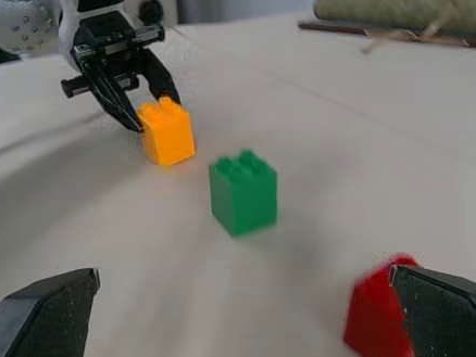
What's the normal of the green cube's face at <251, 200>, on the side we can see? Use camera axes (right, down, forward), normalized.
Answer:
(0.49, 0.41, -0.77)
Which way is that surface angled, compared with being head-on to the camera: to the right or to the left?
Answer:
To the right
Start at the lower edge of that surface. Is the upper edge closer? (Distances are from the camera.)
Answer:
Yes
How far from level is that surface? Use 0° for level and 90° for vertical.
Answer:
90°
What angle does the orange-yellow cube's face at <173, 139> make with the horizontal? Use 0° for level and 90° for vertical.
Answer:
83°
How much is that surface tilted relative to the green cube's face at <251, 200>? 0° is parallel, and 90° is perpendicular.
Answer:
7°
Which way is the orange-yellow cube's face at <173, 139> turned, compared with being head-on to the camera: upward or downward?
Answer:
Downward
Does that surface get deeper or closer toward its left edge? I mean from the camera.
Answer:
Closer
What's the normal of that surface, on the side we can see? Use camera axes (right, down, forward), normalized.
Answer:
(0.48, 0.52, -0.71)
